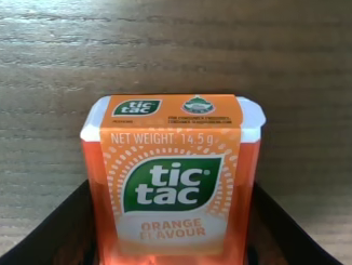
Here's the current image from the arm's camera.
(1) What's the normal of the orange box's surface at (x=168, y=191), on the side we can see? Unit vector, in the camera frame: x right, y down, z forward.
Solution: [0.03, 0.50, -0.86]
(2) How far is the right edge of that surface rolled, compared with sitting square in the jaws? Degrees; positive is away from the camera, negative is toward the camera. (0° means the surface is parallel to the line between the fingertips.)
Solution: 4
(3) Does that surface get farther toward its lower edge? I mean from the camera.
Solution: yep
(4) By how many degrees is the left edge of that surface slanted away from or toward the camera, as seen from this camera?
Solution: 1° toward
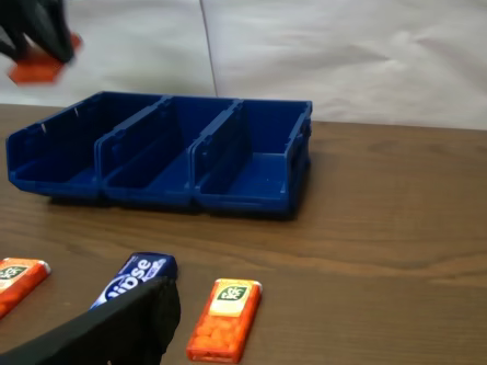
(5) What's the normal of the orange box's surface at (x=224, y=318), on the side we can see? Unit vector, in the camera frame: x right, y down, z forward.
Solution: [-0.15, -0.82, -0.55]
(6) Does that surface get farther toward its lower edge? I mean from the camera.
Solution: nope
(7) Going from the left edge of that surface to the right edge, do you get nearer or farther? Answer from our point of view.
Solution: nearer
